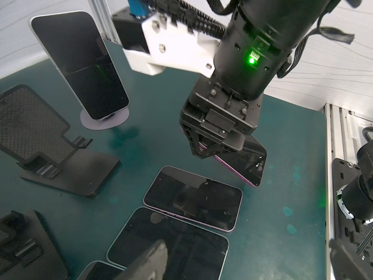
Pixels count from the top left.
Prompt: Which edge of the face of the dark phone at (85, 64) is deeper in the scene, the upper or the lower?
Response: lower

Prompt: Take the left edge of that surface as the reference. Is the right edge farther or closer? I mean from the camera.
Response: farther

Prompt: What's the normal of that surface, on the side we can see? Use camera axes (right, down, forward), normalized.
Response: x=0.67, y=0.41, z=-0.62

